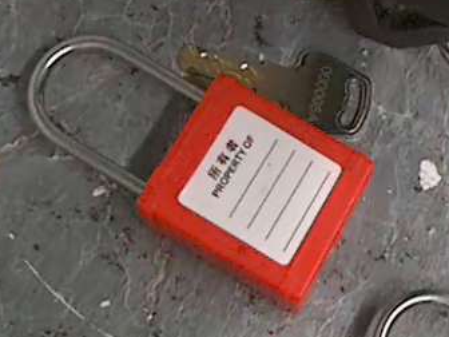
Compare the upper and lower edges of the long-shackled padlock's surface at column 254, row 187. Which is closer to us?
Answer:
the lower edge
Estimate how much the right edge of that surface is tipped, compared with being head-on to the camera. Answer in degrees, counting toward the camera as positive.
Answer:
1
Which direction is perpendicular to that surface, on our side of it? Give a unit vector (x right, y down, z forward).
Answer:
(-0.05, -0.30, -0.95)
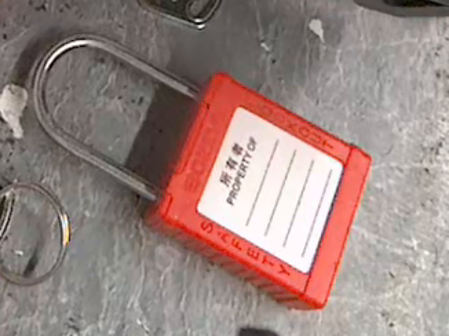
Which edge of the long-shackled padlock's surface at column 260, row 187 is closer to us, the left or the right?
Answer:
the left edge
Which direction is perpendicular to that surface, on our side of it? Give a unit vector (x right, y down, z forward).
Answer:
(0.26, -0.15, -0.95)
